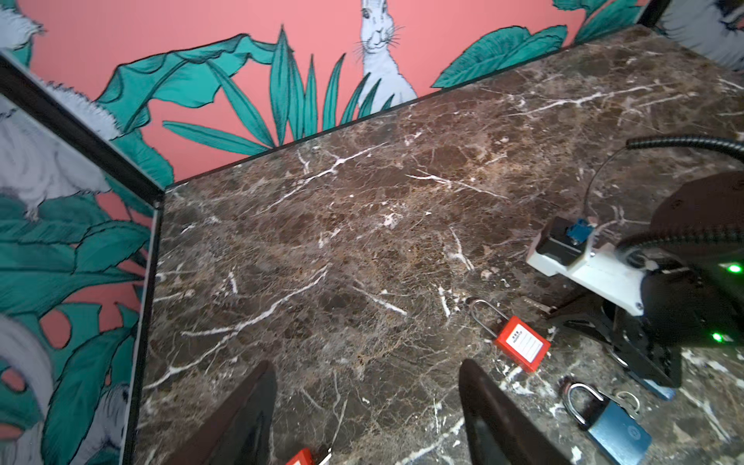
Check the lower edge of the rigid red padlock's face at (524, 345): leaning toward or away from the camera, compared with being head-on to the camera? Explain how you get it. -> Normal (right, down, forward): [-0.11, -0.48, -0.87]
Result: toward the camera
